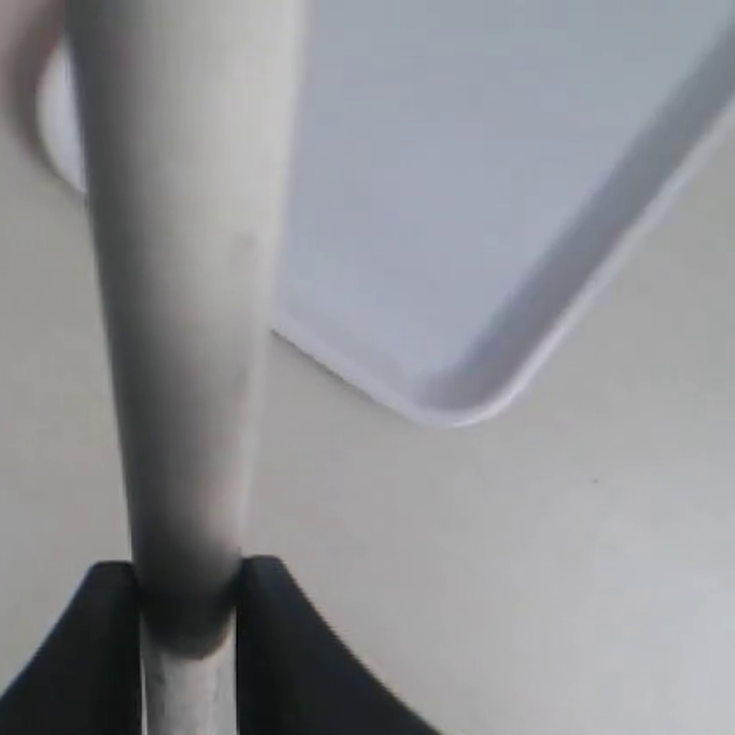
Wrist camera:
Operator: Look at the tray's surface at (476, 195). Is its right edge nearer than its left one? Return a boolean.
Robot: false
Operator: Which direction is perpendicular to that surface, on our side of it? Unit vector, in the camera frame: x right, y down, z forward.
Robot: [0.29, 0.12, -0.95]
